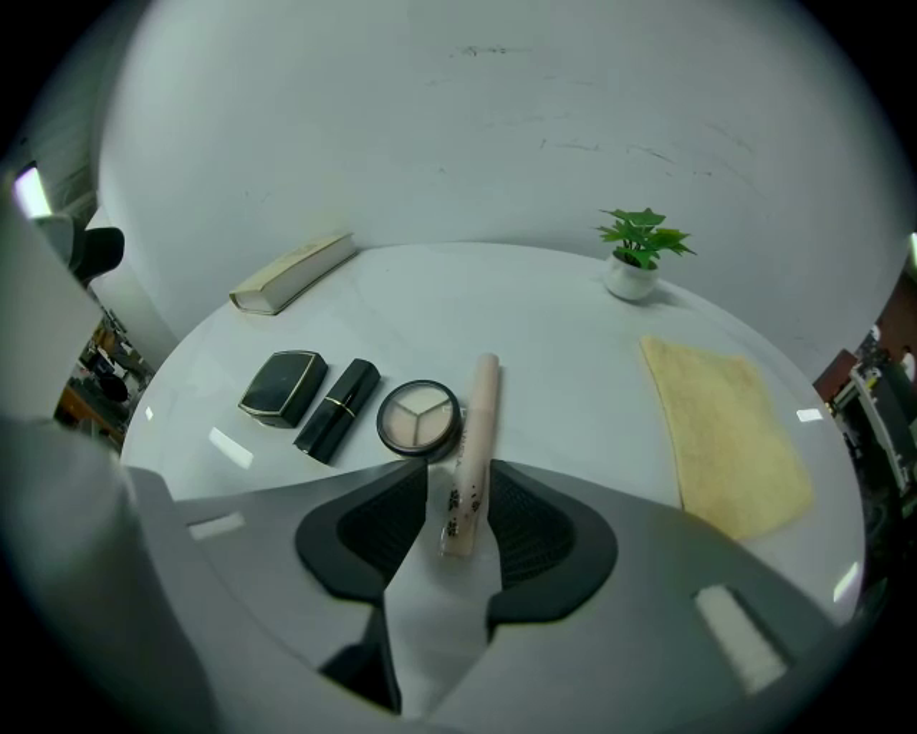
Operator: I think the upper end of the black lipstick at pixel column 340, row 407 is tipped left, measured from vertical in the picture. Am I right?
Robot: No
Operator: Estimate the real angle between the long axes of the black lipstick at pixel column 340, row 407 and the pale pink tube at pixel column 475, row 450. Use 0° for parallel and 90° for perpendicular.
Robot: 8 degrees
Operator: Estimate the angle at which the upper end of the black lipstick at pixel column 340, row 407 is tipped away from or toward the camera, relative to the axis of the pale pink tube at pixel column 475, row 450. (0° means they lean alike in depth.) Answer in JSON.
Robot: {"direction": "toward", "degrees": 6}
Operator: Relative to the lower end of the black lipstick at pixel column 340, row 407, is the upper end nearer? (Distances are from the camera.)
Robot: No
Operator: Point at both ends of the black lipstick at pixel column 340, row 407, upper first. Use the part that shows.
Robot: column 371, row 363 and column 310, row 456
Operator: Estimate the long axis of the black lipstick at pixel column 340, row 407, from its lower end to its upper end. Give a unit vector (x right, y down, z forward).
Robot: (0.33, -0.76, 0.56)
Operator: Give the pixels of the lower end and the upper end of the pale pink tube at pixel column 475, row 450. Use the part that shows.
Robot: column 455, row 556 and column 490, row 354
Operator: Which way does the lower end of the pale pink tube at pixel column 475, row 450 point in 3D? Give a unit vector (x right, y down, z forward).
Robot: (-0.19, 0.77, -0.60)
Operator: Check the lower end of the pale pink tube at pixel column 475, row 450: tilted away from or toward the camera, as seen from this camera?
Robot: Toward
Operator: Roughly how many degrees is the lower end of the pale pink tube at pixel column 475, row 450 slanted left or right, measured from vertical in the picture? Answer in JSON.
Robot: {"direction": "left", "degrees": 10}
